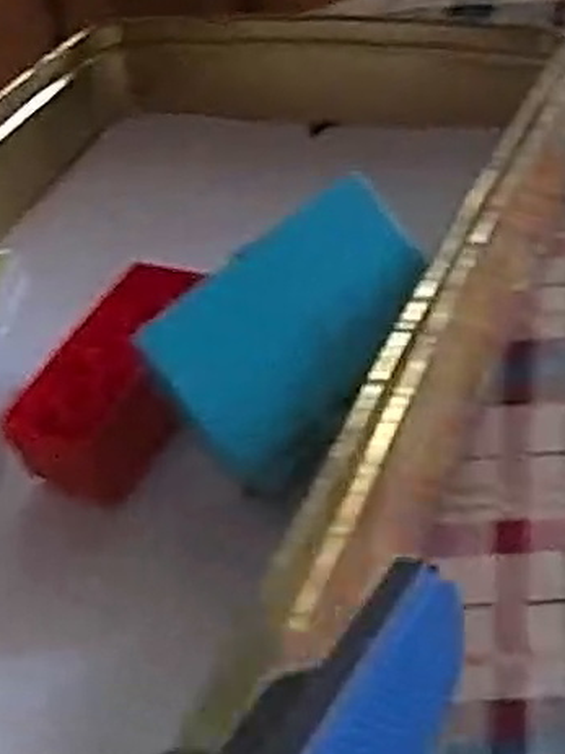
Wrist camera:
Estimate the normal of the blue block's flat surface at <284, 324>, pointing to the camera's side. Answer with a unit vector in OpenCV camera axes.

(0.05, -0.24, -0.97)

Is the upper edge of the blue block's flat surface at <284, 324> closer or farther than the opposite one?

farther

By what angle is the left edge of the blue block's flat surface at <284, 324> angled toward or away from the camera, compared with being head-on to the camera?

toward the camera by 3 degrees

